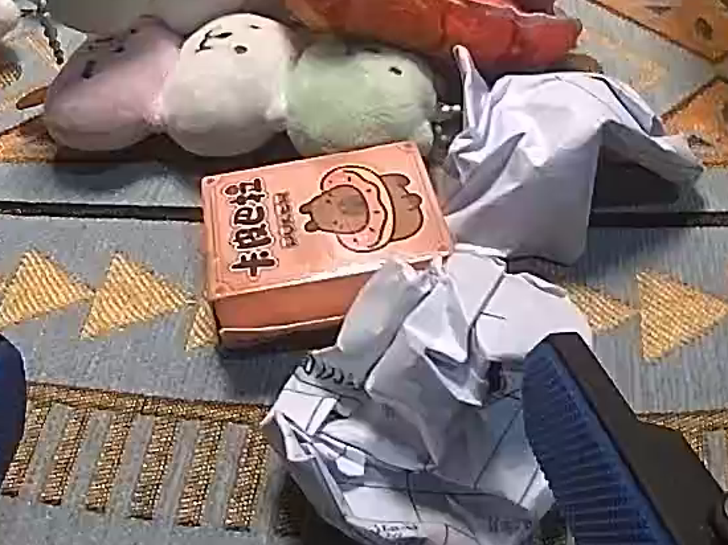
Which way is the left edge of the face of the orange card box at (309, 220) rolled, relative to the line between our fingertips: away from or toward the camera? away from the camera
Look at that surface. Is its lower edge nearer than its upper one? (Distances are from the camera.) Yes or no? yes
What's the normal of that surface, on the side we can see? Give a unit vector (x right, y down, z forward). [-0.06, -0.62, -0.79]
